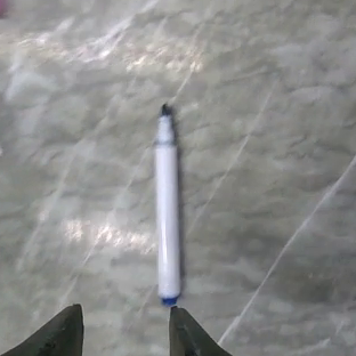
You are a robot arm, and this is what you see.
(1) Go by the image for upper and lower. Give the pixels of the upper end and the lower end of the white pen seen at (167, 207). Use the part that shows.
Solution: (165, 104) and (170, 305)
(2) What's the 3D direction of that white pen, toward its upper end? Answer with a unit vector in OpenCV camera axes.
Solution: x=-0.02, y=-1.00, z=-0.10
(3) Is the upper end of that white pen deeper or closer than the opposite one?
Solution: Closer.
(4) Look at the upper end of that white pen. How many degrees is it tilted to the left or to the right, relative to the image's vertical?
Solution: 1 deg left.
